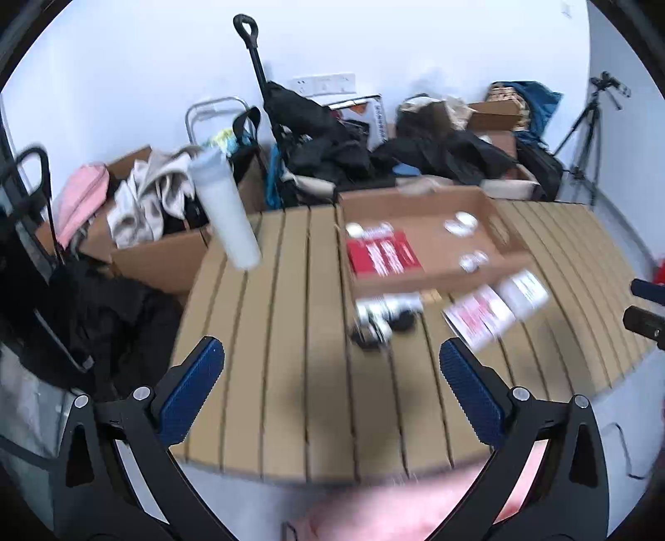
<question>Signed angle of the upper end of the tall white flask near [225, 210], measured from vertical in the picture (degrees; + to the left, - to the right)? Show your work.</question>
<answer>Ends: upper [202, 151]; lower [250, 268]
Result: 22</answer>
